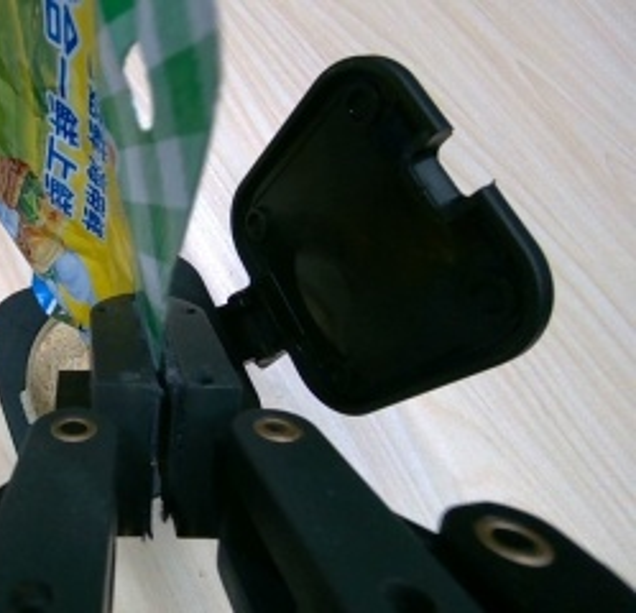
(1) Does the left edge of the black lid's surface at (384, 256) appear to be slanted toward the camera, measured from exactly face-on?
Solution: no
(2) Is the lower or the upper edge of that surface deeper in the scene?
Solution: the lower edge
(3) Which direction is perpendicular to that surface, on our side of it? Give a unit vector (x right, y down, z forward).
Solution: [-0.75, 0.24, -0.62]
